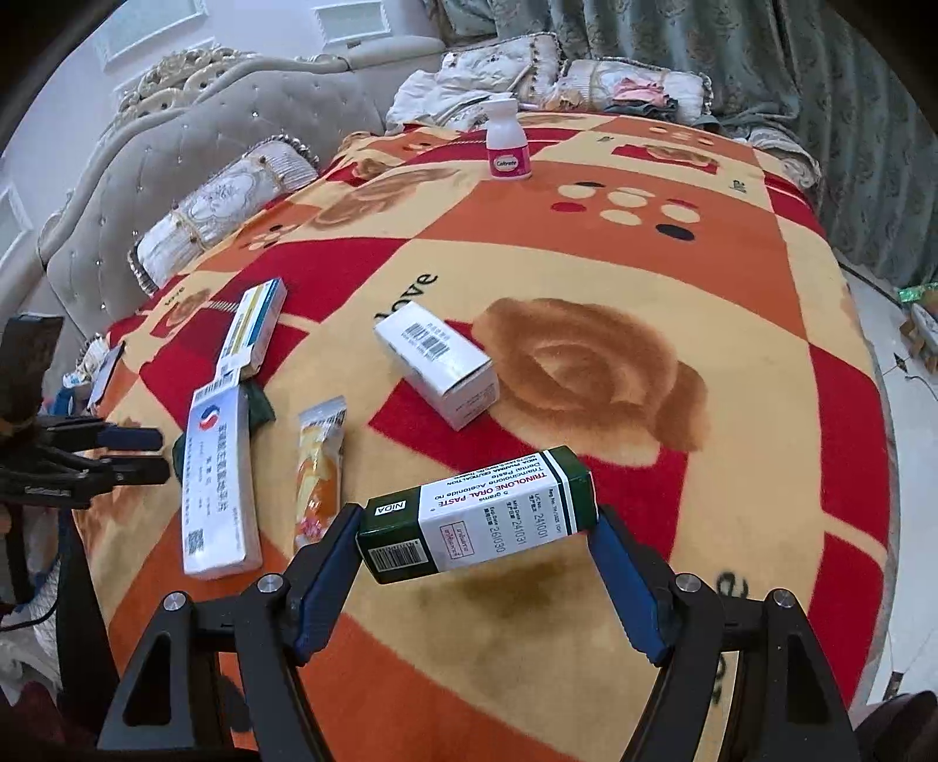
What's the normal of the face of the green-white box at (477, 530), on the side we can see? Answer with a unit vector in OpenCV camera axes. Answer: x=0.05, y=0.14, z=-0.99
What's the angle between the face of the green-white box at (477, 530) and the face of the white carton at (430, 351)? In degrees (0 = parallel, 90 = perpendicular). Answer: 51°
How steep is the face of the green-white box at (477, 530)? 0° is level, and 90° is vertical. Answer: 50°
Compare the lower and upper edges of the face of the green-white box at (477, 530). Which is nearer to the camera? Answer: the upper edge
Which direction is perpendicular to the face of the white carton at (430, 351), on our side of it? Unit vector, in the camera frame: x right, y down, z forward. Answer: x=-0.23, y=-0.63, z=-0.74
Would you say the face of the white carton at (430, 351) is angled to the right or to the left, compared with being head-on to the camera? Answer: to the left
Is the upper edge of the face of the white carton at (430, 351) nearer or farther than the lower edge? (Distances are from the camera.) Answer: farther
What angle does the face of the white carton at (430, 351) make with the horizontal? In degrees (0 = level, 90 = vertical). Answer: 2°
